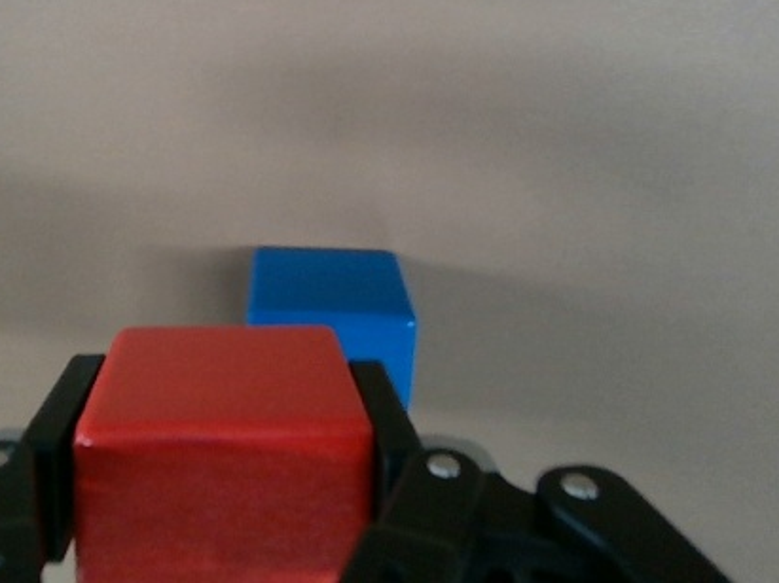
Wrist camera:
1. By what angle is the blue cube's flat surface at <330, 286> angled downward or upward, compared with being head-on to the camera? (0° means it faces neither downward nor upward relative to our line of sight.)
up by 63°
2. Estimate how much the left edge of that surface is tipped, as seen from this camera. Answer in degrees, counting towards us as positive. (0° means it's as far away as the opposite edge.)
7
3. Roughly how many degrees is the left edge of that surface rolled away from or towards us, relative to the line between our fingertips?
towards by 2°
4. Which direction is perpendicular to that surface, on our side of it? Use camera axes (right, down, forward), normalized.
[0.08, -0.88, -0.46]
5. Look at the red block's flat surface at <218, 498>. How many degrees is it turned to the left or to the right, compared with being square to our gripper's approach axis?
right by 3°
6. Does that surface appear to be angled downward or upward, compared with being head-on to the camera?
down
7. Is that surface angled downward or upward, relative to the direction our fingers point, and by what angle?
down by 1°
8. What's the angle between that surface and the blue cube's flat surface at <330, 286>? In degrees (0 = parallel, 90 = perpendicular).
82°
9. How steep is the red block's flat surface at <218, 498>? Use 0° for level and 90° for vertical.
8°
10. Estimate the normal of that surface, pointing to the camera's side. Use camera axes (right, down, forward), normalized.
[0.20, 0.33, -0.92]
